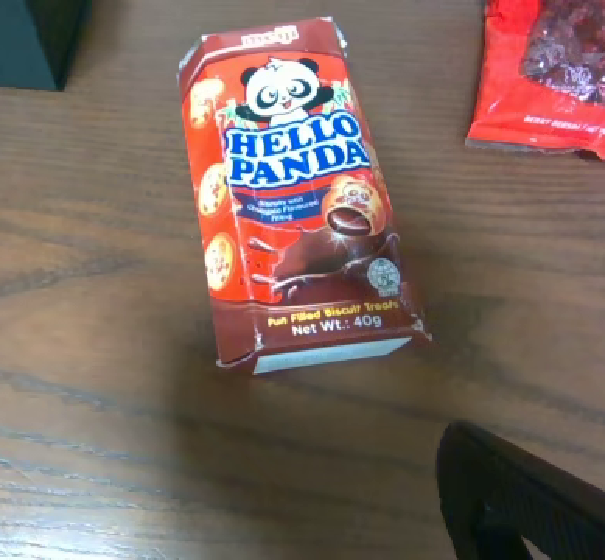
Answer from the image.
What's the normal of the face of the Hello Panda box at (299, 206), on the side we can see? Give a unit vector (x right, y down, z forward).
(0.05, -0.32, -0.95)
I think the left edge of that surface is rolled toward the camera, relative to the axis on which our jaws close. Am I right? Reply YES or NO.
NO
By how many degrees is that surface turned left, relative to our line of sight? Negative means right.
-2
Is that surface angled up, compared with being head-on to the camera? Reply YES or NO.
YES
